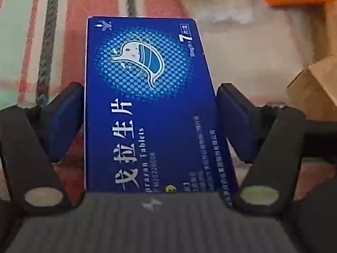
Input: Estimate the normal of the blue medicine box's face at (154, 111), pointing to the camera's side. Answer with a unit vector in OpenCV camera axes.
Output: [0.12, -0.49, -0.86]
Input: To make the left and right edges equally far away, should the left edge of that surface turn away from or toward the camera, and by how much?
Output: turn it away from the camera by 6°
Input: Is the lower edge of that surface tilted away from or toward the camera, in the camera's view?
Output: toward the camera
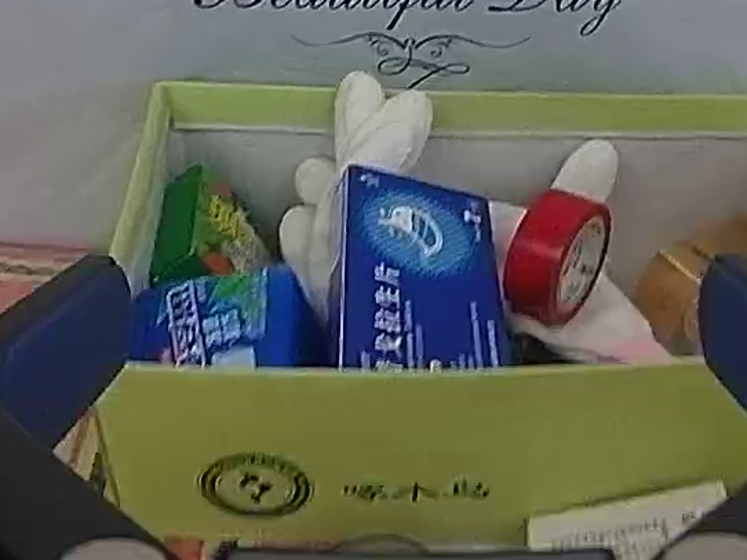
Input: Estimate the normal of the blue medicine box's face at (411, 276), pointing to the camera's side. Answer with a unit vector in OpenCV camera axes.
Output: [0.29, -0.68, -0.67]
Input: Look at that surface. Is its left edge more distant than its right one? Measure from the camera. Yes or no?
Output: no
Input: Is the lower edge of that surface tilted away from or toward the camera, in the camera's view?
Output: toward the camera
